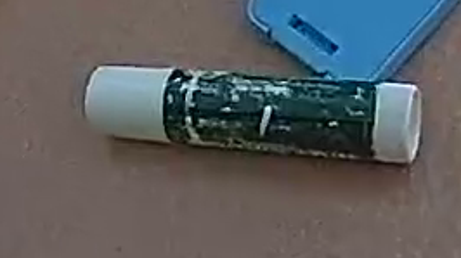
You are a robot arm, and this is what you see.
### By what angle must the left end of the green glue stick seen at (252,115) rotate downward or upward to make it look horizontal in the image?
Turn it 7° downward.

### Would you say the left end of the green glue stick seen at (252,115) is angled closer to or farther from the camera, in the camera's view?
Farther from the camera.

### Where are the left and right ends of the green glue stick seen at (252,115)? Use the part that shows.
(83,96) and (420,135)

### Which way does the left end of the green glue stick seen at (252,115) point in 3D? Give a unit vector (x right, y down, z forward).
x=-0.94, y=-0.11, z=0.32

